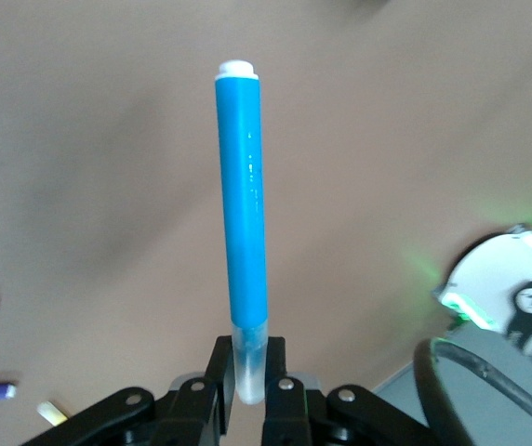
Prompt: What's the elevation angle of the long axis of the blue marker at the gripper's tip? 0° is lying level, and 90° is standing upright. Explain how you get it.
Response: Ends: upper (237,60); lower (252,403)
Axis, lower to upper (right, down, forward): x=-0.02, y=-0.95, z=-0.33
Up: x=0.31, y=0.56, z=-0.77
Result: 17 degrees

